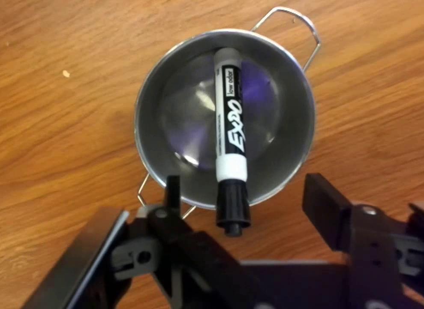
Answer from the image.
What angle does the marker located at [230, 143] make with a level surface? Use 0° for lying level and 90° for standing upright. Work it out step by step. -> Ends: upper [227, 47]; lower [233, 236]
Axis, lower to upper (right, down, forward): [-0.01, -0.94, 0.34]
Up: [-0.03, 0.21, -0.98]
Result: 32°.
